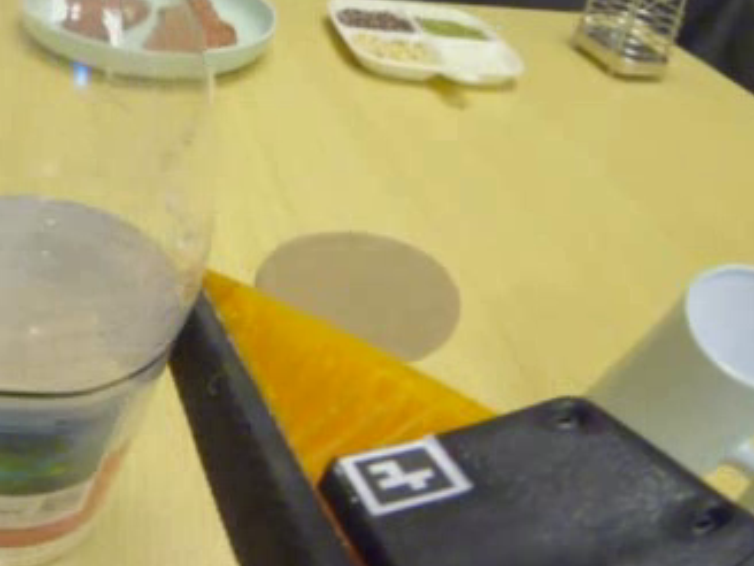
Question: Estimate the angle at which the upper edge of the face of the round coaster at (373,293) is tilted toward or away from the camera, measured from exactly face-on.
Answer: Away from the camera by 45 degrees.

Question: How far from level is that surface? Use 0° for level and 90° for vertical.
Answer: 5 degrees.

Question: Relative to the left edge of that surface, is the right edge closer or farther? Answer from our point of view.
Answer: Farther.

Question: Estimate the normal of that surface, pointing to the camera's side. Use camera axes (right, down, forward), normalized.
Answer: x=0.37, y=-0.67, z=-0.64

